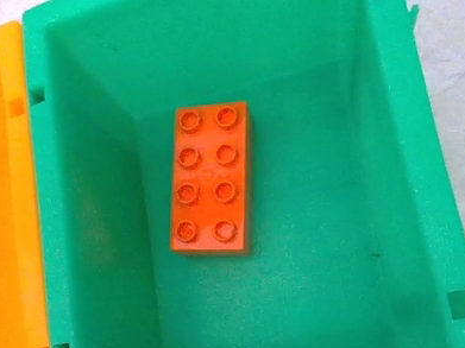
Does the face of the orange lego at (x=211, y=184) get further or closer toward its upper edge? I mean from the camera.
Further

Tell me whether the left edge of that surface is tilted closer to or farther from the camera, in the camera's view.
Farther

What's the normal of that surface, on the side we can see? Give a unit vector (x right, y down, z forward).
[-0.19, -0.30, -0.94]

